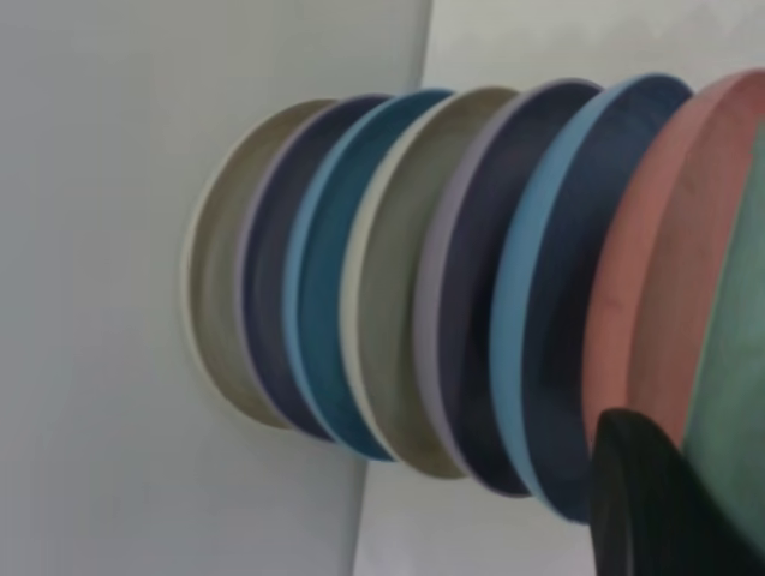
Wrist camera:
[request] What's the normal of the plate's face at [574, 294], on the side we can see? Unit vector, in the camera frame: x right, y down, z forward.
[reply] x=0.68, y=0.12, z=-0.72
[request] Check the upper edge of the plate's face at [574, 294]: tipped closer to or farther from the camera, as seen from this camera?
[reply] Closer to the camera.
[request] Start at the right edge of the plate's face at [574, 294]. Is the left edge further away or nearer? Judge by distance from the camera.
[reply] Nearer.
